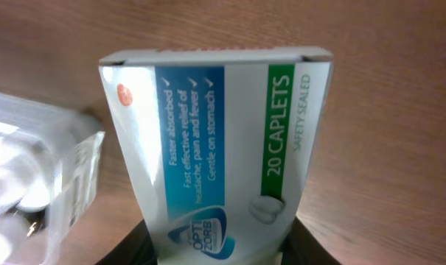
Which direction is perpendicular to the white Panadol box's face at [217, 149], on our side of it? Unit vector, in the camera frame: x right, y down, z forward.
(0.01, 0.40, -0.92)

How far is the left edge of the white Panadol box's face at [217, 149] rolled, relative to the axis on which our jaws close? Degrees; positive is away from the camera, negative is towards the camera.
2

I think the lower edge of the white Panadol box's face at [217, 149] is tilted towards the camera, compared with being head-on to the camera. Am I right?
no

